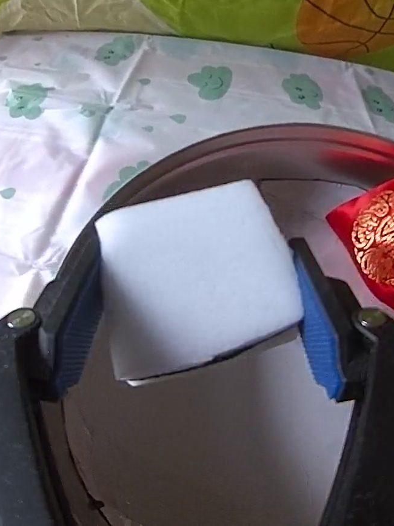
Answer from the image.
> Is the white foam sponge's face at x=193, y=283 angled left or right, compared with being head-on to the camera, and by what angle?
2° left
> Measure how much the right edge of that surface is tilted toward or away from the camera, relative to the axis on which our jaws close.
2° toward the camera
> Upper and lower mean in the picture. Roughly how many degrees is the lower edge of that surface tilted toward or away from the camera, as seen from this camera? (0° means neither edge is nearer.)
21° toward the camera
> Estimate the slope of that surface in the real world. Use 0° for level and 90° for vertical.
8°
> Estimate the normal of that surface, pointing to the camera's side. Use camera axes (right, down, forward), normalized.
(-0.02, -0.41, -0.91)
